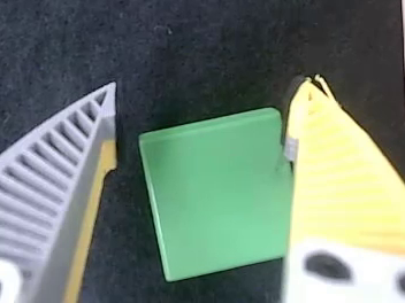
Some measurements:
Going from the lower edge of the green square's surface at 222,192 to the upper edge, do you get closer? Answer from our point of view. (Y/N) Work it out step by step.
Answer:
Normal (right, down, forward): [0.01, 0.23, -0.97]
Result: Y
